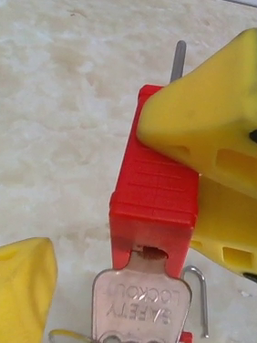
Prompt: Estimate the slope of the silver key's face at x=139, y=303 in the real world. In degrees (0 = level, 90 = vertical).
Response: 57°.

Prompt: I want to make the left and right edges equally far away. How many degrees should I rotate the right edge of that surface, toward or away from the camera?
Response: Turn it away from the camera by 5°.

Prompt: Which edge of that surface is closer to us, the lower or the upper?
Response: The upper edge.

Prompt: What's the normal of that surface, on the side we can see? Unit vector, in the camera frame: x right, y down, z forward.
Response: (-0.11, 0.36, -0.92)

